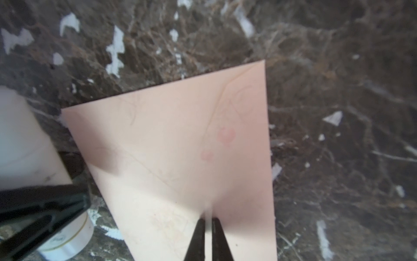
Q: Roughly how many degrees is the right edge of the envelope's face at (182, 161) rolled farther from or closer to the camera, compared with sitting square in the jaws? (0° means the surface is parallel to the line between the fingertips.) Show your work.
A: Normal (right, down, forward): (-0.13, 0.34, -0.93)
Line between the fingertips: (1.00, 0.00, 0.02)
Result: Closer by 9°
